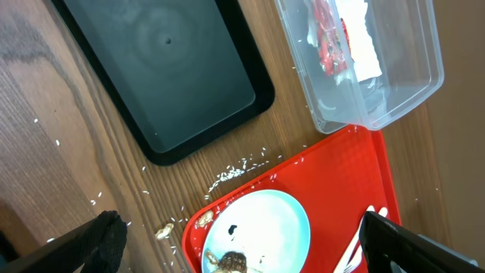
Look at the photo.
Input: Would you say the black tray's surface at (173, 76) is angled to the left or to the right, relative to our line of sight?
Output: Right
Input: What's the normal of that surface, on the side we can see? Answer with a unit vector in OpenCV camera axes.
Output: [0.40, 0.09, -0.91]
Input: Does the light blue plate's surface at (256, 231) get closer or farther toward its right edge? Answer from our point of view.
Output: Farther
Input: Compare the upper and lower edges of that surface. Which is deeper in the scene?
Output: The lower edge
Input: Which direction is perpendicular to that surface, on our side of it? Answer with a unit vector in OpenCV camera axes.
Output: [0.39, 0.07, -0.92]
